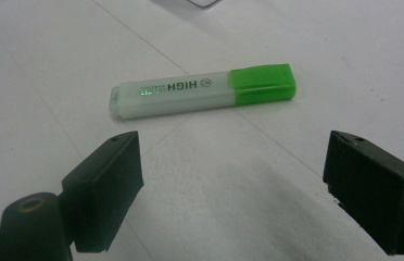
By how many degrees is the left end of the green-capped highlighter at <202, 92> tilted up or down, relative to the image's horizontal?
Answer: 7° down.
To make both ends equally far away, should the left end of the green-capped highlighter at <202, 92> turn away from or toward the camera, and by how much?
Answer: Turn it 1° toward the camera.
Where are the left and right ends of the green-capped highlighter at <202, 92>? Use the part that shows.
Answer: <108, 103> and <295, 81>
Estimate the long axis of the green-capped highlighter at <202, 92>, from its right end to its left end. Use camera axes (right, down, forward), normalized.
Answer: [-0.99, 0.12, 0.04]
